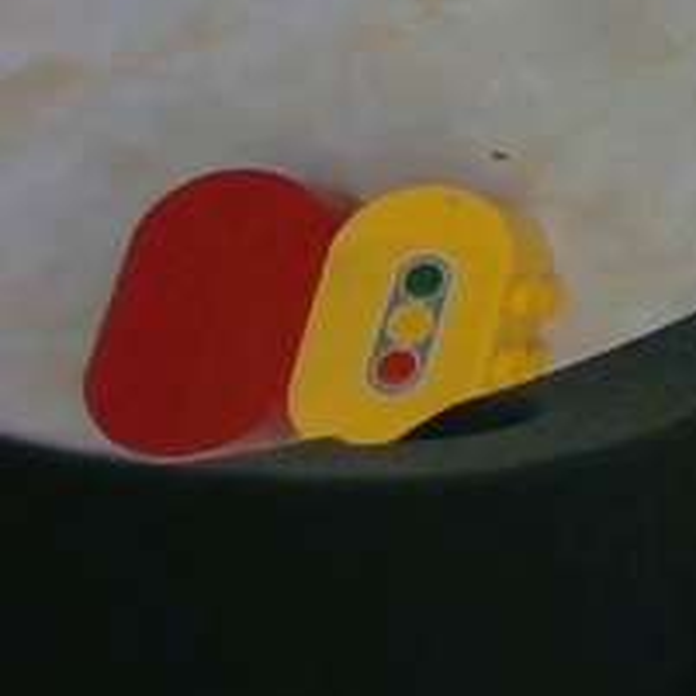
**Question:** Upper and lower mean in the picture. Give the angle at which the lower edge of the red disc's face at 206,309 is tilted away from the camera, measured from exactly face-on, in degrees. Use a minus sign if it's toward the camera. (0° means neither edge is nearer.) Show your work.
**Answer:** Normal (right, down, forward): x=-0.33, y=-0.05, z=-0.94
Result: -5

